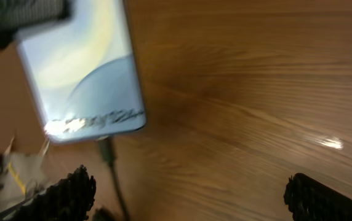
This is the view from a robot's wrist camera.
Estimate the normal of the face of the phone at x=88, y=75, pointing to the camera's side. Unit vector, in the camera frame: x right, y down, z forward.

(-0.06, 0.25, -0.97)

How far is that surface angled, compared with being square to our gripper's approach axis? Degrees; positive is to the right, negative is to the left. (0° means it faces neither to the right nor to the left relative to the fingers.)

2

